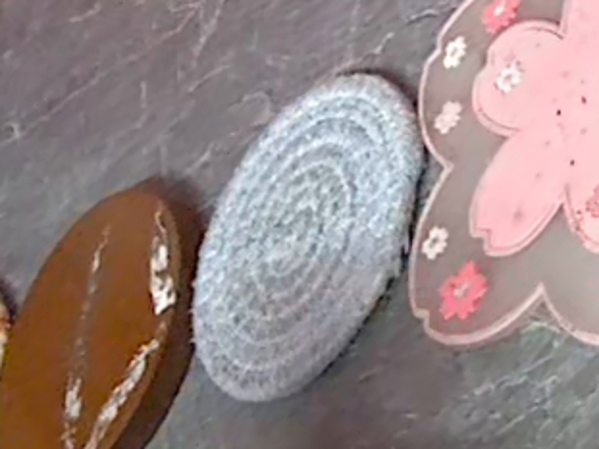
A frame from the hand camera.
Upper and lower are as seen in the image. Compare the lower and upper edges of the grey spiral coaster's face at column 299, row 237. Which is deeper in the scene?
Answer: Upper
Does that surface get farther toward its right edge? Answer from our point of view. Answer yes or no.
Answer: No
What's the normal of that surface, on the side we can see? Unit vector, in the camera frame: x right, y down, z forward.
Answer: [-0.77, -0.34, -0.54]
